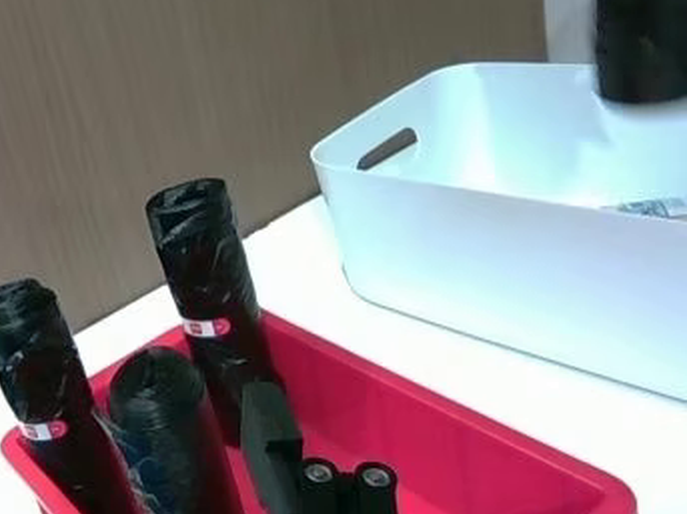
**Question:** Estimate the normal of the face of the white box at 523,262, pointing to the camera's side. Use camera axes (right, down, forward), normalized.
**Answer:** [-0.60, 0.56, -0.58]

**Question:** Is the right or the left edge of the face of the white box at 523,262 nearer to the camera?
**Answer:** Right.

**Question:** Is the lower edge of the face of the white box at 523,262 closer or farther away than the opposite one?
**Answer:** Farther away.

